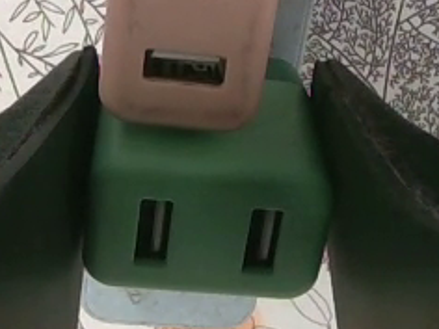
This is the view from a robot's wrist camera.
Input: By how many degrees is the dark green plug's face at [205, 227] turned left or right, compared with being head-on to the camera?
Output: 2° right.
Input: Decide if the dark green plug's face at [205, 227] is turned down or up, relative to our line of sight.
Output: Down.
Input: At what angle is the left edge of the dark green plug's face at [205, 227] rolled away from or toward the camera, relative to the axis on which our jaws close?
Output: 3° toward the camera.
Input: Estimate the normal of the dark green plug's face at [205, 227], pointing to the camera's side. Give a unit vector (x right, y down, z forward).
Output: (0.05, 0.52, -0.85)
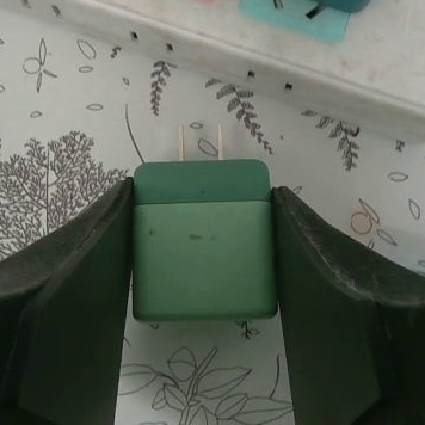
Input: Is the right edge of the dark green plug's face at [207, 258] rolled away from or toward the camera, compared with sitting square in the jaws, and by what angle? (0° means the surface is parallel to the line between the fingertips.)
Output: 1° away from the camera.
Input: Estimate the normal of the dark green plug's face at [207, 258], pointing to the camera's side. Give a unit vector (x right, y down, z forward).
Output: (0.01, -0.13, -0.99)
